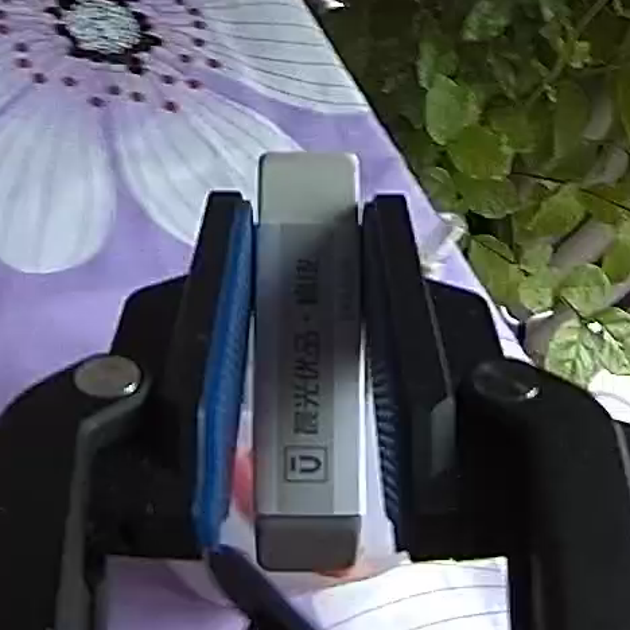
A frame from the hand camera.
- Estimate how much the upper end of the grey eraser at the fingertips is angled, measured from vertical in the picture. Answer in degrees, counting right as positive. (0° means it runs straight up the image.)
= 0
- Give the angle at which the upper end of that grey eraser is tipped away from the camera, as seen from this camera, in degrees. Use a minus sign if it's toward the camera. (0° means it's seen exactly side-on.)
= 4
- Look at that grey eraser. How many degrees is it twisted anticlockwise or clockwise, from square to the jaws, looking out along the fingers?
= 0 degrees
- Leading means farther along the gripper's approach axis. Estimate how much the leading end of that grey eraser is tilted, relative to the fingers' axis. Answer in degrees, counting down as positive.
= -47
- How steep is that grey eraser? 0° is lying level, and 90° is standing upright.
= 18 degrees
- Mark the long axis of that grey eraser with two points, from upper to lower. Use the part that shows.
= (306, 152) and (308, 571)
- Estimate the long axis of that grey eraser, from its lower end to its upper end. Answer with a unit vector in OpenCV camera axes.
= [-0.01, -0.99, 0.12]
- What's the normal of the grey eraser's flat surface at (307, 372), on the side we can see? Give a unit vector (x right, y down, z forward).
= [0.02, -0.12, -0.99]
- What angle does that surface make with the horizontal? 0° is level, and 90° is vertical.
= 26 degrees
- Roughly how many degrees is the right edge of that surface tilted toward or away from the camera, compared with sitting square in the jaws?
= 0 degrees
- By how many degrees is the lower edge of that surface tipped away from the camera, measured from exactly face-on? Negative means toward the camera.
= -3
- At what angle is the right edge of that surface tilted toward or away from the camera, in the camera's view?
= 0 degrees
